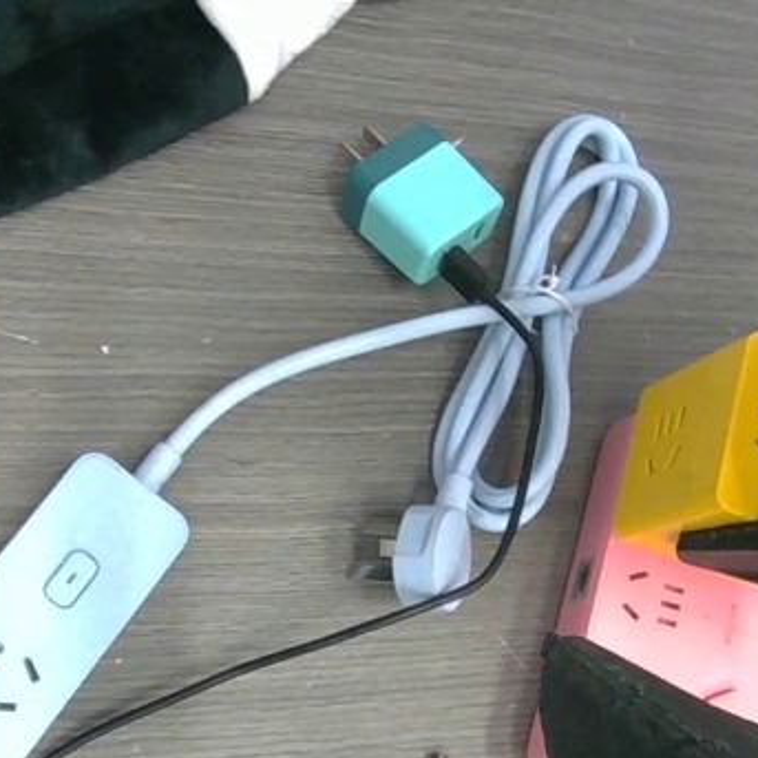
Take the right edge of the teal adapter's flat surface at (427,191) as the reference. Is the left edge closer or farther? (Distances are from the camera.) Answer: closer
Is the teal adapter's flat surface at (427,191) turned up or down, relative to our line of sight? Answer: up
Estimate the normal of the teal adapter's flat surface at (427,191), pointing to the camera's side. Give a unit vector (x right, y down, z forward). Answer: (0.22, -0.43, -0.88)
